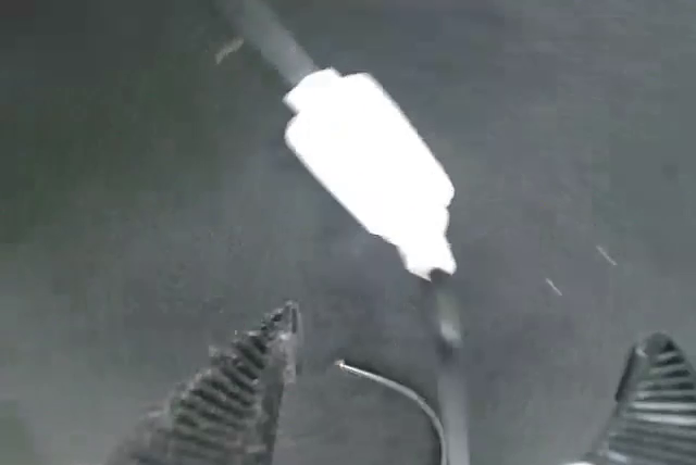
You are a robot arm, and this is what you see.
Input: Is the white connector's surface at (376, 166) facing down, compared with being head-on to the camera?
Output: yes
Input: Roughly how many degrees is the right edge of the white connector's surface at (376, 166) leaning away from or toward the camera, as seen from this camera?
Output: away by 5 deg
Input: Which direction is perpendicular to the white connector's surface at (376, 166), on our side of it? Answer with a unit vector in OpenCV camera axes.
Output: [0.03, 0.42, -0.90]
